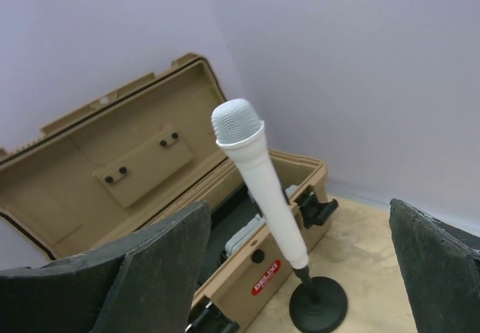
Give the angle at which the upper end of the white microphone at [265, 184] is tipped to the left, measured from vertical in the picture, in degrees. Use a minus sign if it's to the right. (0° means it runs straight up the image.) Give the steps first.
Ends: upper [228, 101]; lower [302, 268]
Result: 24
